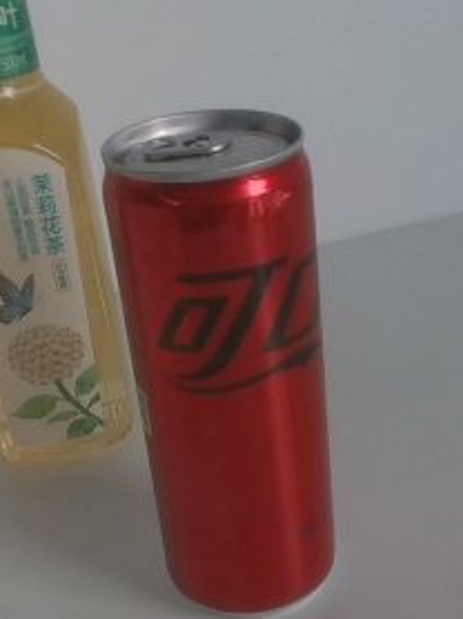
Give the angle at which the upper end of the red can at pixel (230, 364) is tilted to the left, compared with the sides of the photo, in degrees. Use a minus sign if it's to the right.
6
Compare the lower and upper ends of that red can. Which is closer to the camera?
the upper end
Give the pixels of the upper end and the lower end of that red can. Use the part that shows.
(202, 110) and (258, 613)
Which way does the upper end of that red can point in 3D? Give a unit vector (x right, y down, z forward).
x=-0.09, y=-0.87, z=-0.49
